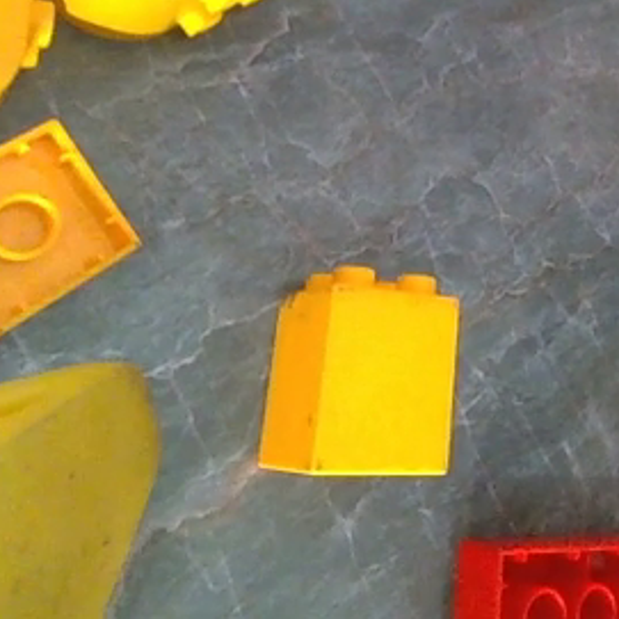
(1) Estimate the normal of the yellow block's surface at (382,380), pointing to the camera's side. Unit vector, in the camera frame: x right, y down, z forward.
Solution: x=0.34, y=-0.06, z=-0.94
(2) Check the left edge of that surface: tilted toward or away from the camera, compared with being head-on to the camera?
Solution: Toward the camera
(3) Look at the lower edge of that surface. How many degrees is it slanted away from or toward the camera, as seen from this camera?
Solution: 0°
